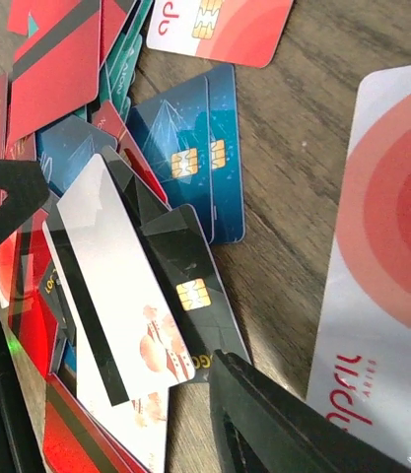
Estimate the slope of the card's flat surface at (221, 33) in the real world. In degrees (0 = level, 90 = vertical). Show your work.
Normal (right, down, forward): (-0.63, 0.06, -0.77)
Up: (-0.63, 0.00, -0.78)
Result: 3 degrees
